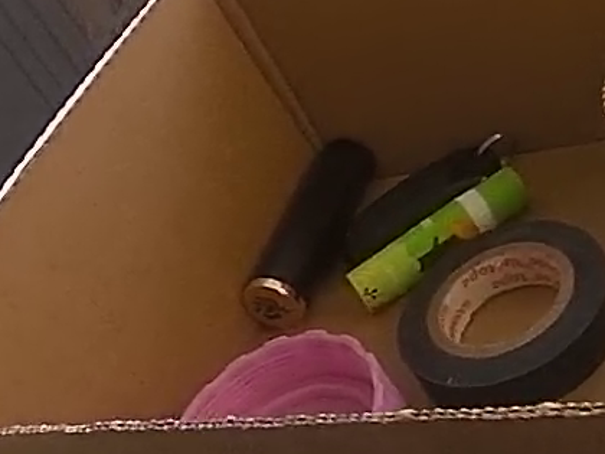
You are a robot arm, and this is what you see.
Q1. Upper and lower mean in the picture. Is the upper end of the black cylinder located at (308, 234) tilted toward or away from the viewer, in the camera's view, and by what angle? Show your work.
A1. Ends: upper (356, 140); lower (261, 329)
Axis, lower to upper (right, down, forward): [0.36, -0.70, 0.61]
Result: 38° away from the viewer

